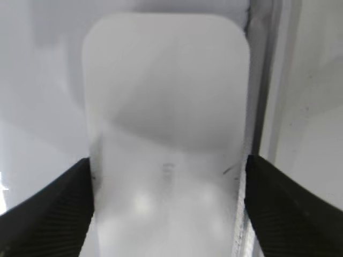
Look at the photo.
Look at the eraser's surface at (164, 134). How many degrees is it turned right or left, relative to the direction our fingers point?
left by 2°
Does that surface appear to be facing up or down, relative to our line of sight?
down
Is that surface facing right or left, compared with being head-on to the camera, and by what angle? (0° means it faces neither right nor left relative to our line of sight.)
left by 2°
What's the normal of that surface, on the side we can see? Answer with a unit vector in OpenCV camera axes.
x=-0.01, y=0.31, z=-0.95
